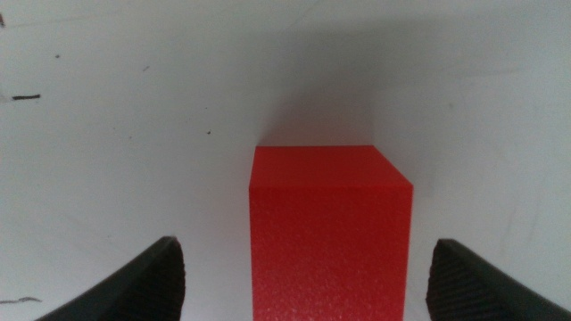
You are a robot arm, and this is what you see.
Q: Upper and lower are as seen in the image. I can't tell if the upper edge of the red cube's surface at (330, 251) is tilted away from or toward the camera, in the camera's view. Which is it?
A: Toward
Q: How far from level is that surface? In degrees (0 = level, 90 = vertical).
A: 2°
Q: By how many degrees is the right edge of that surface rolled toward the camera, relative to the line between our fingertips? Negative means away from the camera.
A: -1
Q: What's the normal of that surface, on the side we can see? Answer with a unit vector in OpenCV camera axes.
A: (0.01, 0.25, -0.97)
